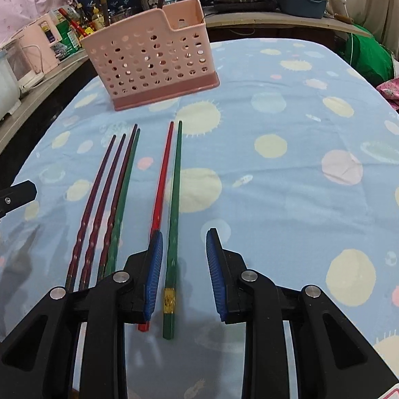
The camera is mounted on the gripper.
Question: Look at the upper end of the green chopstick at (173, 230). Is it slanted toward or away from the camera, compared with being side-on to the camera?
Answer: Away

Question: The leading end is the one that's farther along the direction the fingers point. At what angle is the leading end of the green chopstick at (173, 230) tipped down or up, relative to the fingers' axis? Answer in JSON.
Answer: {"direction": "up", "degrees": 37}

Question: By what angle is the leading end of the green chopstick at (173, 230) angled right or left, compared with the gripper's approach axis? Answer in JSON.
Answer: {"direction": "right", "degrees": 2}

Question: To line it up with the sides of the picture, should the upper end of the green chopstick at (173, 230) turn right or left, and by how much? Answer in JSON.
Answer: {"turn": "left", "degrees": 3}

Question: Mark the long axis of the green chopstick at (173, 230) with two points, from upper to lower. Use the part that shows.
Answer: (180, 121) and (168, 339)

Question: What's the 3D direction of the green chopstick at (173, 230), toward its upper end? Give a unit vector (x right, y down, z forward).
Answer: (-0.02, -0.82, 0.57)

